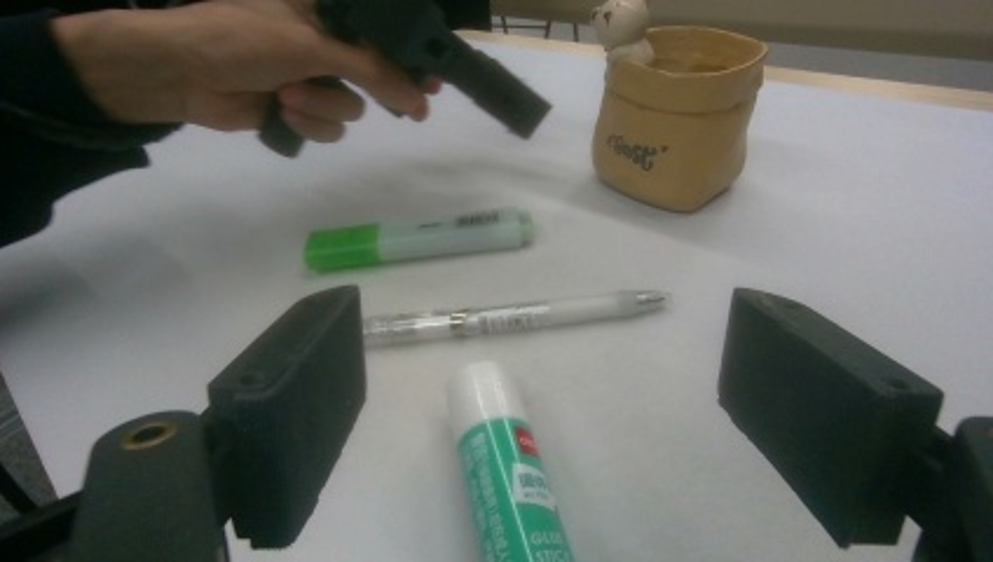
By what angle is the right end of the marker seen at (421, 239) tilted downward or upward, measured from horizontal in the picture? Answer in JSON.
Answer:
{"direction": "up", "degrees": 7}
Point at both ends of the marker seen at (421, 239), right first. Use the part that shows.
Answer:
(533, 225) and (304, 253)
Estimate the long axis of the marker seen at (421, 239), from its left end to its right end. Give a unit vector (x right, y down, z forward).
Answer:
x=0.99, y=-0.12, z=0.03
